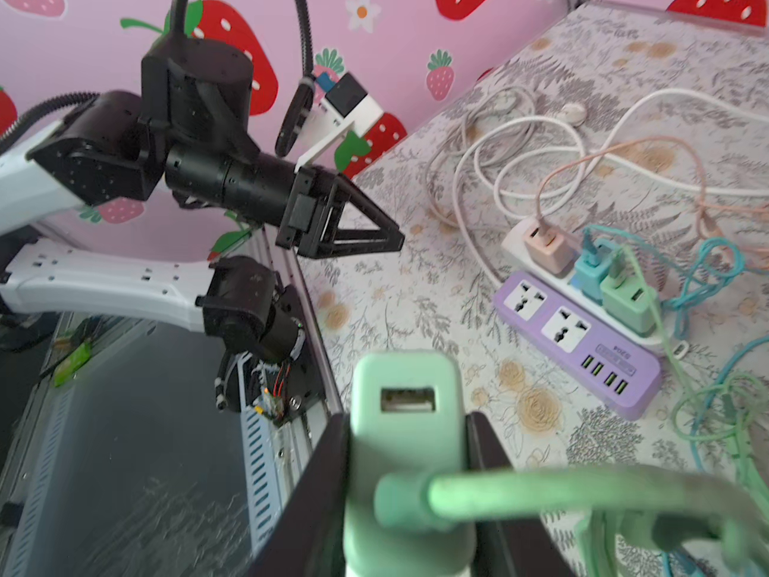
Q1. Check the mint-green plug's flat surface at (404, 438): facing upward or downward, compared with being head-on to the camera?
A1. up

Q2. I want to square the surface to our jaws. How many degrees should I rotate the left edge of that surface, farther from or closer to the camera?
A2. turn it 1 deg farther from the camera

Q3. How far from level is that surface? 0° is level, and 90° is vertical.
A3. 28 deg

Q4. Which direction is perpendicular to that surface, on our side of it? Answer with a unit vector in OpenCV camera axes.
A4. (-0.02, -0.44, -0.90)

